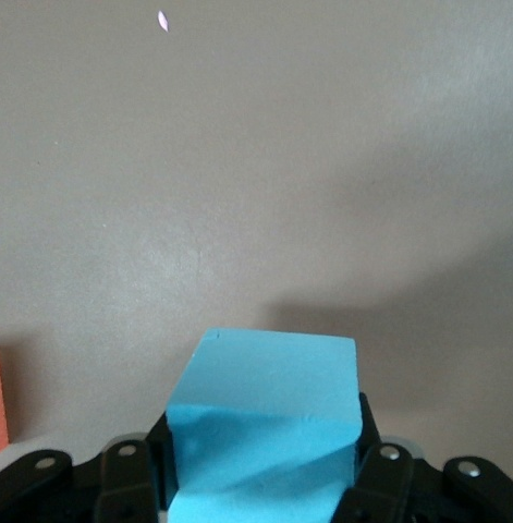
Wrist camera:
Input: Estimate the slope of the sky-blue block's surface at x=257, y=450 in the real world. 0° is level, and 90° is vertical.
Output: 7 degrees
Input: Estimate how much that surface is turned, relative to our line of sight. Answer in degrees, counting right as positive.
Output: -8
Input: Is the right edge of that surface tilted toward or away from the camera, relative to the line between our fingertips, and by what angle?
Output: 2 degrees toward
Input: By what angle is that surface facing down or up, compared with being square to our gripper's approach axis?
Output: 7 degrees down
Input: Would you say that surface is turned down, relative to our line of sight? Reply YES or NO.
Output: YES
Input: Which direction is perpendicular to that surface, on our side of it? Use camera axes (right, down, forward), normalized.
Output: (-0.12, 0.21, -0.97)
